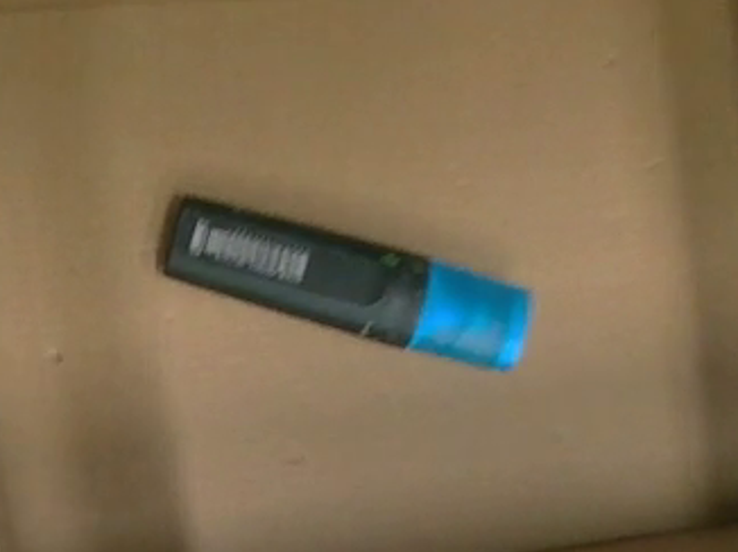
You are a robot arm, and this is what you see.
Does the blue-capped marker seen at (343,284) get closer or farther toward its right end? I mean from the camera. farther
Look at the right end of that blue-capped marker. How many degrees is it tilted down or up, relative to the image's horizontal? down by 15°
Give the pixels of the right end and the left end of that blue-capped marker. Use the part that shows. (527,334) and (166,236)
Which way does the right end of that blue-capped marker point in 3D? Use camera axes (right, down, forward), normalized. (0.94, 0.27, 0.21)
